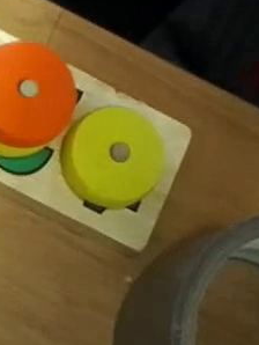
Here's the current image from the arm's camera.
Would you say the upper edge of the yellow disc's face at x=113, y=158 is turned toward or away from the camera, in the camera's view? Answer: Away.
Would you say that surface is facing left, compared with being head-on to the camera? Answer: No.
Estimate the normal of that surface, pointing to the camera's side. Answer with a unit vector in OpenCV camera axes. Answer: (0.41, -0.26, -0.87)
